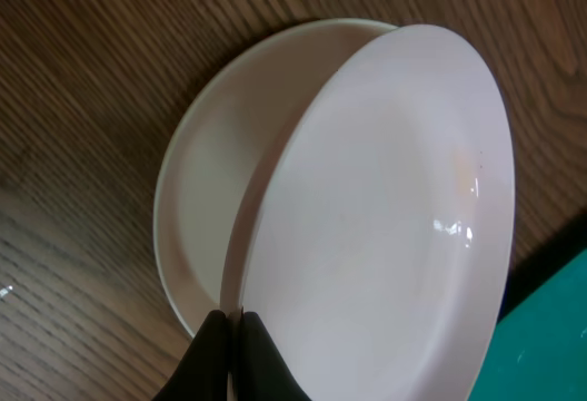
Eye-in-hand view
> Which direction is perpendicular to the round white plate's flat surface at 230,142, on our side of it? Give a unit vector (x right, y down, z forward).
[0.26, 0.21, -0.94]
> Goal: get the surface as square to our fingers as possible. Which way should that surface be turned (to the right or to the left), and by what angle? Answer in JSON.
{"turn": "left", "degrees": 6}
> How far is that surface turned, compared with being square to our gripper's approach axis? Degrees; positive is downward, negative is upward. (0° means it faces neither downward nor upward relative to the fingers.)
-14
